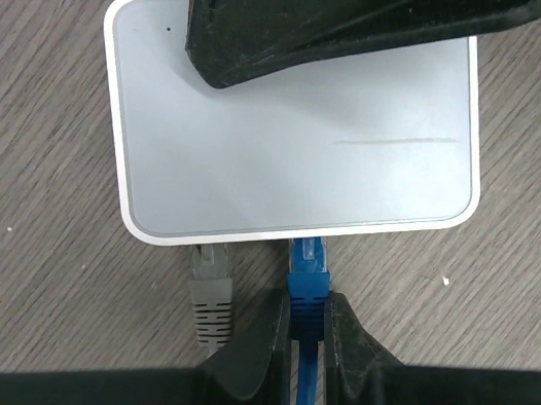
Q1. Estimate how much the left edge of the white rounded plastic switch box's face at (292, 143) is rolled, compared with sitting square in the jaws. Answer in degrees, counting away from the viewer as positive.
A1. -4

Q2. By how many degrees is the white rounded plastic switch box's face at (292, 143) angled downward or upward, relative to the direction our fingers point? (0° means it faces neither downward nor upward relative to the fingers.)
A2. 42 deg up.

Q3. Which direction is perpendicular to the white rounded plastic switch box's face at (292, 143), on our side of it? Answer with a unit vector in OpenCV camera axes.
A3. [-0.02, 0.03, -1.00]

